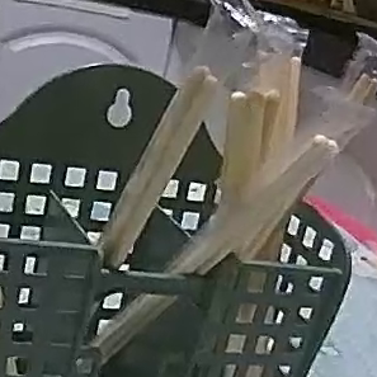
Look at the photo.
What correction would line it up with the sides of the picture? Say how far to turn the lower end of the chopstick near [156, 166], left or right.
turn it right by 27 degrees
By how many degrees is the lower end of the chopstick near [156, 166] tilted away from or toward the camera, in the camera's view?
away from the camera by 34 degrees
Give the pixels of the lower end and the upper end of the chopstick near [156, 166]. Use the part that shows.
[105, 264] and [206, 67]
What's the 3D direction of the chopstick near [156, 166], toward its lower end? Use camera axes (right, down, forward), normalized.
x=-0.41, y=0.73, z=0.55
